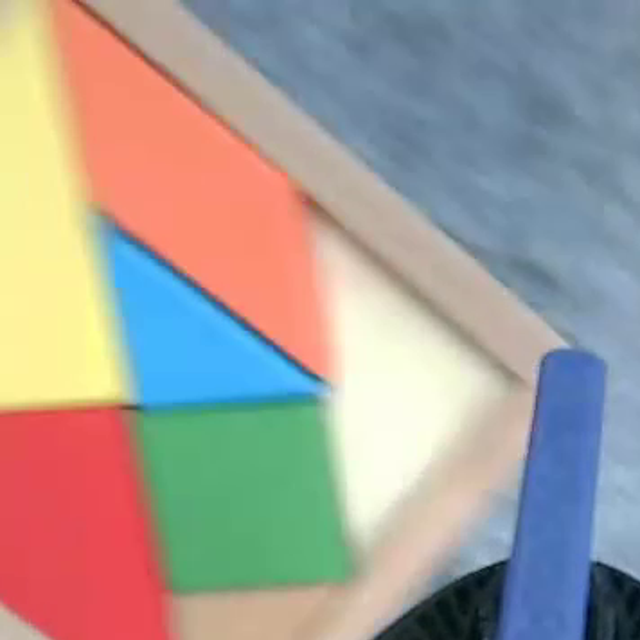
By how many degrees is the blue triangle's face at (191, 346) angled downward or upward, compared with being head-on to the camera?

Downward by 9 deg.

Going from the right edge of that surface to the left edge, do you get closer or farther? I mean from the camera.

Farther.

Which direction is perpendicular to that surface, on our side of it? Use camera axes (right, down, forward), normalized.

[-0.26, 0.10, -0.96]

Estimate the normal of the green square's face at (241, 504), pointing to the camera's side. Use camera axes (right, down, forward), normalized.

[-0.27, 0.10, -0.96]

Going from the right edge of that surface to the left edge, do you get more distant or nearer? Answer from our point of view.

More distant.

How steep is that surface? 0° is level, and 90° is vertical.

0 deg.

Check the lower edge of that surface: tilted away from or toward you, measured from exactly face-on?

Away from me.

